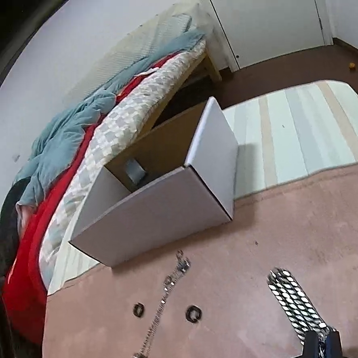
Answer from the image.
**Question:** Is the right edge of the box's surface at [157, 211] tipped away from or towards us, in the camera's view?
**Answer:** Towards

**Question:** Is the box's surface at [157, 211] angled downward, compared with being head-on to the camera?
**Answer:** Yep

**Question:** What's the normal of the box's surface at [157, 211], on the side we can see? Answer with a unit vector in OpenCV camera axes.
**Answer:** (-0.16, 0.67, -0.73)

